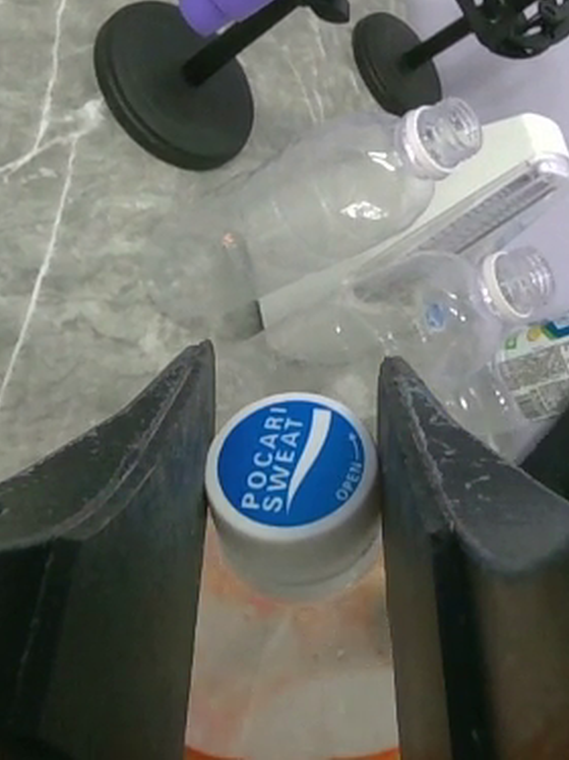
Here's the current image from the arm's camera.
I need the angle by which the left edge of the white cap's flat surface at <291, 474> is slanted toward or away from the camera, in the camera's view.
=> away from the camera by 4 deg
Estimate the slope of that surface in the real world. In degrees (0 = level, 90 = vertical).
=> 50 deg
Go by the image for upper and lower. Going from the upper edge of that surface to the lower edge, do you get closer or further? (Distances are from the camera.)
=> closer
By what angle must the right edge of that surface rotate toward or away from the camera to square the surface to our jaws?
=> turn it away from the camera by 1 deg
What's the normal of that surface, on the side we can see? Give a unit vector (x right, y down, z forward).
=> [-0.07, -0.66, -0.75]
